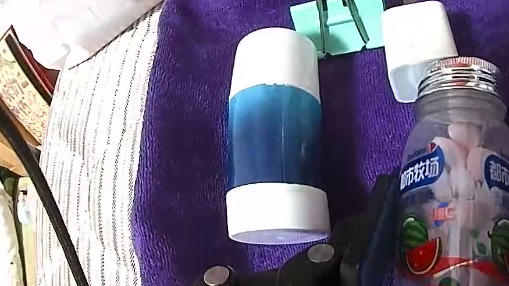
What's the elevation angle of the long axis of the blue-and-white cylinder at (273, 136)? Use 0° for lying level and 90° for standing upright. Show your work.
Ends: upper (276, 27); lower (282, 245)
Axis, lower to upper (right, down, forward): (0.01, -0.92, 0.39)
Up: (-0.48, -0.36, -0.80)
Result: 0°.
